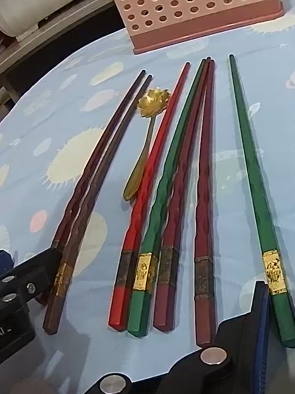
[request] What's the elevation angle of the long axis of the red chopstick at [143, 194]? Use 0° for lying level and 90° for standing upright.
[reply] 1 degree.
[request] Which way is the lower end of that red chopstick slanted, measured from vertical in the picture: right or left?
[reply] Left.
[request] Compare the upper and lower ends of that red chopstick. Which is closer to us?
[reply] Lower.
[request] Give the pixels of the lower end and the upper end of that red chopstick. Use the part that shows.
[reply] [115, 330] and [188, 62]
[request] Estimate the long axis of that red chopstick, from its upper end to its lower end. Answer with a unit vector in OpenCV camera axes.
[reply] [-0.20, 0.76, -0.62]
